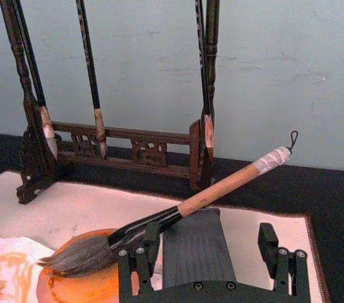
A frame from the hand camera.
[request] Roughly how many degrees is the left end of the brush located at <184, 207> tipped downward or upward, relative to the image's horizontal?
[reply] down by 28 degrees
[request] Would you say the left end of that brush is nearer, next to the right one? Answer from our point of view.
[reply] no
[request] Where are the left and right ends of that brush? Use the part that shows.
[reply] <44, 282> and <303, 143>
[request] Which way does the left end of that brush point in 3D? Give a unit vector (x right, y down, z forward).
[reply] x=-0.87, y=0.48, z=0.10
